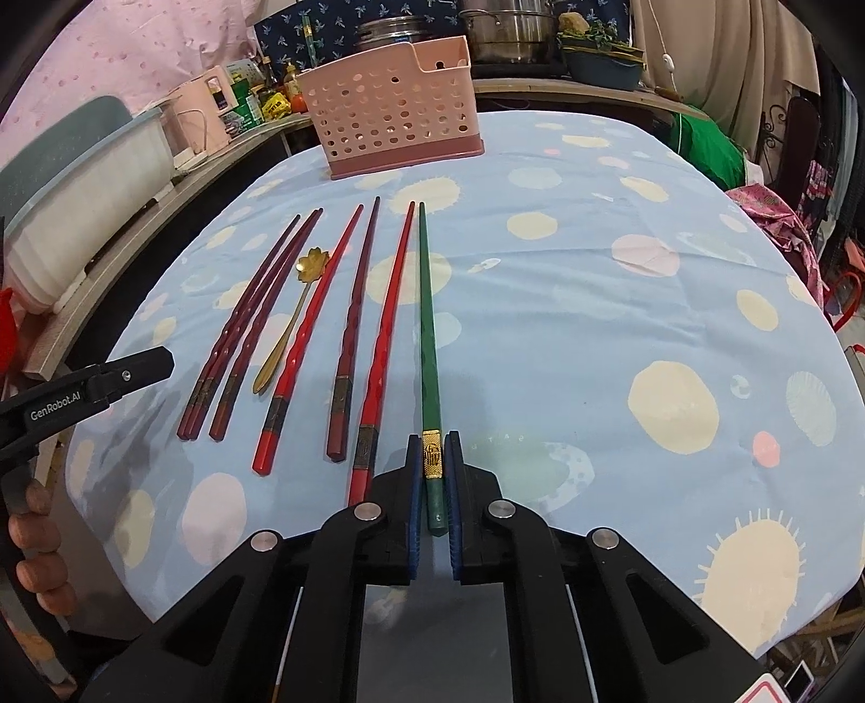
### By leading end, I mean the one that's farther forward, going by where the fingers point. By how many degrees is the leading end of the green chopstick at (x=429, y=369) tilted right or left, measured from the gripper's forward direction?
3 degrees left

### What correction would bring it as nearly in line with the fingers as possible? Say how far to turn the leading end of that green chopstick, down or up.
turn it 35 degrees down

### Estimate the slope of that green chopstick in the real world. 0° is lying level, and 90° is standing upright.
3 degrees

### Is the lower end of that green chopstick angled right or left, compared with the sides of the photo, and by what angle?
3 degrees right

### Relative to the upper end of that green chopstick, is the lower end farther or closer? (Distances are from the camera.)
closer

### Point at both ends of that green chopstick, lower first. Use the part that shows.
(x=437, y=535) and (x=421, y=202)

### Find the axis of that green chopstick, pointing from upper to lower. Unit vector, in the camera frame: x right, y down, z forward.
x=0.04, y=0.74, z=-0.68

